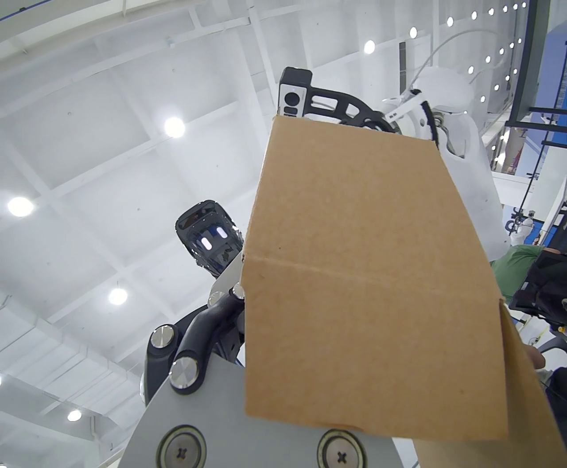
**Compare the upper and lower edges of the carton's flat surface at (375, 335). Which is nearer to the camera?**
the upper edge

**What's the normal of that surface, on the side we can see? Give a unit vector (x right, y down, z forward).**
(0.01, 0.11, -0.99)

